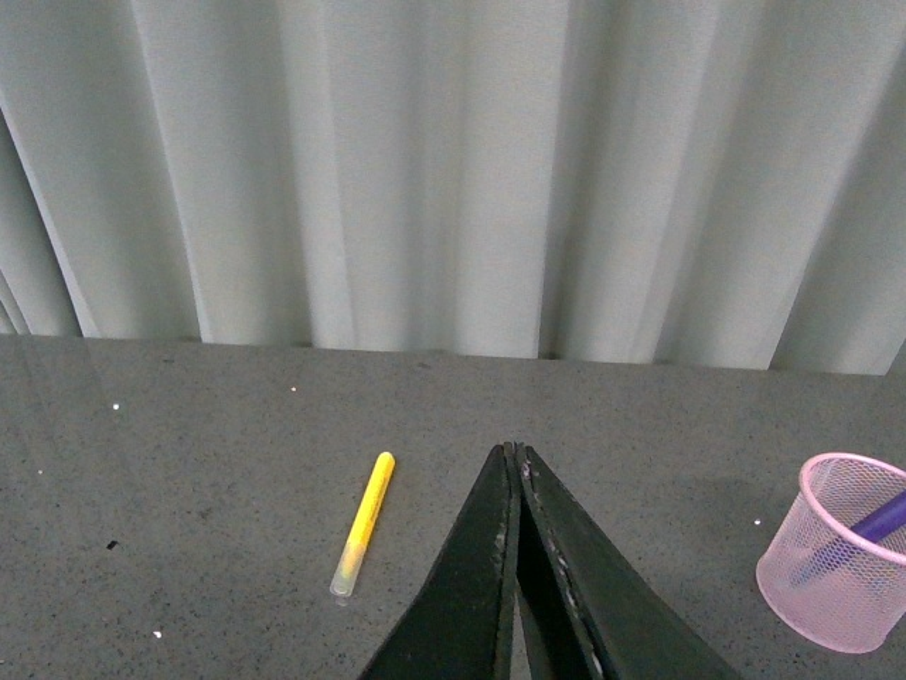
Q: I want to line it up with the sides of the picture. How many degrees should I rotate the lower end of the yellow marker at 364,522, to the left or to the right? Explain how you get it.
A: Ends: lower 337,596; upper 389,452
Result: turn it 20° right
